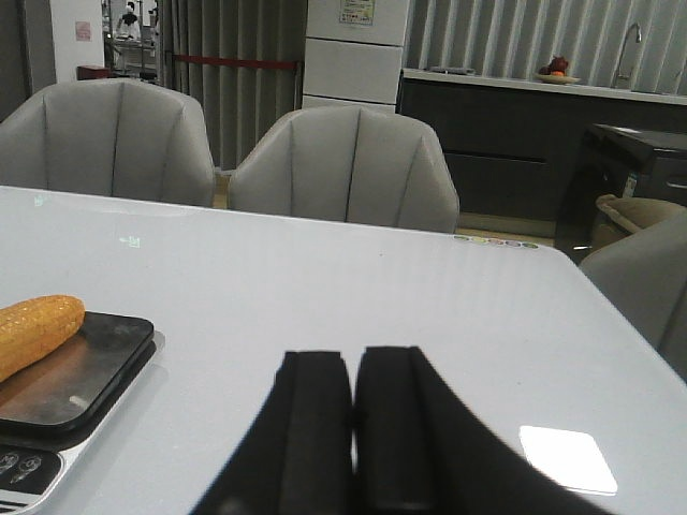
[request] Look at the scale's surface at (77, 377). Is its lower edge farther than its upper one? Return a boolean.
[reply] False
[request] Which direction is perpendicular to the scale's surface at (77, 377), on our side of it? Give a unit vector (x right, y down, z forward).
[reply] (0.10, -0.92, -0.37)
